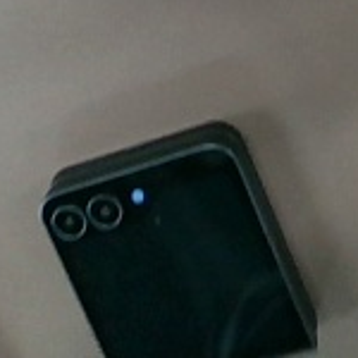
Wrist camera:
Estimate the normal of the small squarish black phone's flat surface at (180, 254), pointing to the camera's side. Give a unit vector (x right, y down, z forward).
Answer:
x=-0.12, y=0.53, z=-0.84
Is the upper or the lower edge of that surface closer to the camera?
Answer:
The upper edge
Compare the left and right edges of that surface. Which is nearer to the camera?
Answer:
The right edge
